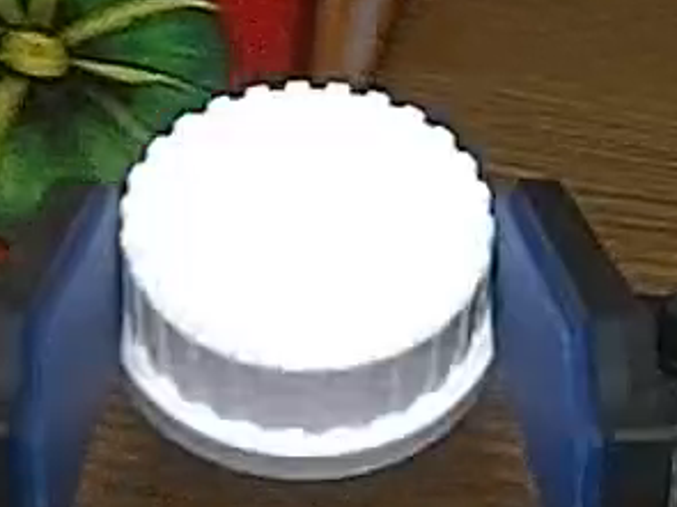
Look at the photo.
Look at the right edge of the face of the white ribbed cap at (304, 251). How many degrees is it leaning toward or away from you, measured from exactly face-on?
Away by 1 degree
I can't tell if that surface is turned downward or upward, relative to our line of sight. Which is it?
Up
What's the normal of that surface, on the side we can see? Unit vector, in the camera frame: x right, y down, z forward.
x=0.02, y=-0.66, z=-0.75
